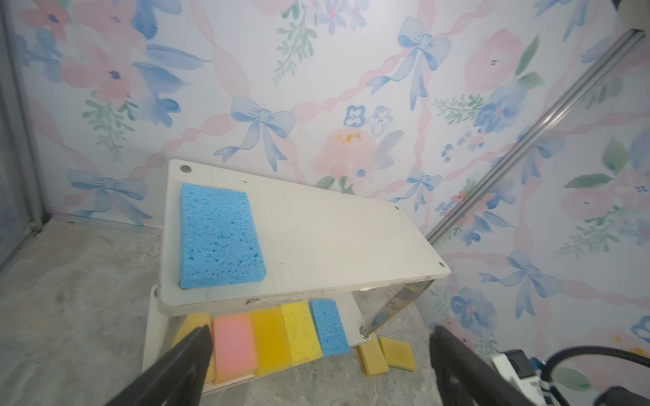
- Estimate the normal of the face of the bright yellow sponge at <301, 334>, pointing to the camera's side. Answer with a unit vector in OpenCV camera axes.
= (0.50, -0.73, -0.46)
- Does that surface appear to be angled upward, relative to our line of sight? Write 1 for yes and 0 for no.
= 1
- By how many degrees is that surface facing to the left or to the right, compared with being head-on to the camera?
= right by 29°
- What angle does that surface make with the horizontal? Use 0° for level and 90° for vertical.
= 2°
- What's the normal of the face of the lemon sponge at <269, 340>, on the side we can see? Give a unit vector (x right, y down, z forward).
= (0.50, -0.73, -0.47)
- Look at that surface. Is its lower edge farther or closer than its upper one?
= closer
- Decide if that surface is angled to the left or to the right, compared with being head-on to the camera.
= right
